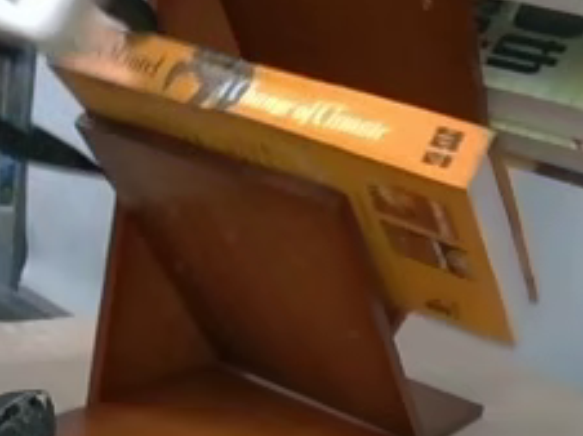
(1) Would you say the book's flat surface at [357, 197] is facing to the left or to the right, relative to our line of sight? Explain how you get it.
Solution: Normal (right, down, forward): (-0.44, 0.81, -0.39)
Result: To the left
